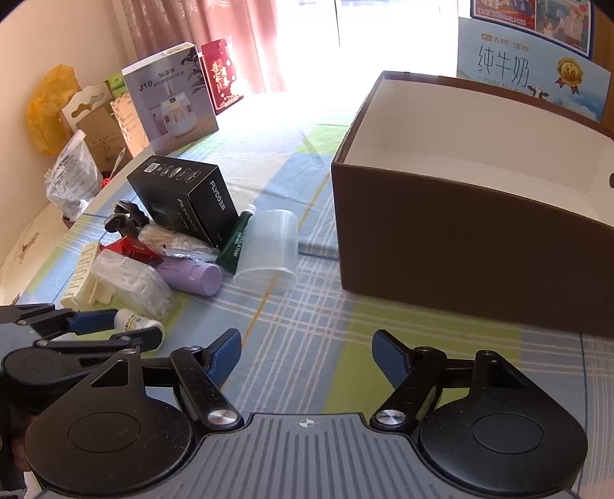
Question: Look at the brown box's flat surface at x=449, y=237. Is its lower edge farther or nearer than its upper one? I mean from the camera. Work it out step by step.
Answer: Normal (right, down, forward): [-0.33, 0.74, -0.58]
Result: farther

